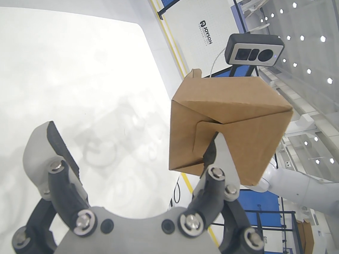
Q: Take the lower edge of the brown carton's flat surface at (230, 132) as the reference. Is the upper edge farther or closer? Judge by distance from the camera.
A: Closer.
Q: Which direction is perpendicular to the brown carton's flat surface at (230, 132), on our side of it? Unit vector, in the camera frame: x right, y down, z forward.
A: [-0.23, 0.50, -0.84]
